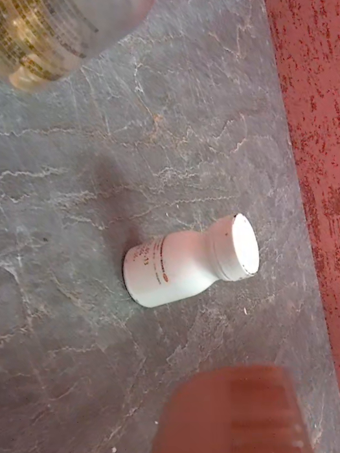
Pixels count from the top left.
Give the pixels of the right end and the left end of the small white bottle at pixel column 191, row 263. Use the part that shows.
column 256, row 239 and column 127, row 287
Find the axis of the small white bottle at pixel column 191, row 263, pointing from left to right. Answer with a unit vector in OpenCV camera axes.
(0.82, -0.33, -0.46)
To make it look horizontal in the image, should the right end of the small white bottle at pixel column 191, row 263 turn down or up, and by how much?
turn it down by 21 deg
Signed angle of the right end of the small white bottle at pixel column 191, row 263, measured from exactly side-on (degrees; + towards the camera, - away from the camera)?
27
